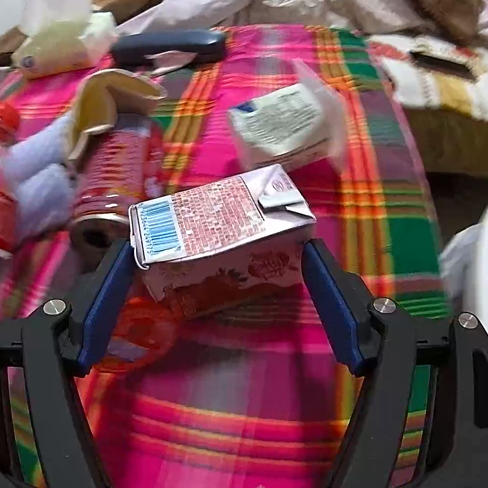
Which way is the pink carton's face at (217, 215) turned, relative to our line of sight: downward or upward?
upward

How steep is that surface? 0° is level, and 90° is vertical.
3 deg

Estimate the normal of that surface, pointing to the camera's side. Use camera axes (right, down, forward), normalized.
[-0.03, -0.54, -0.84]

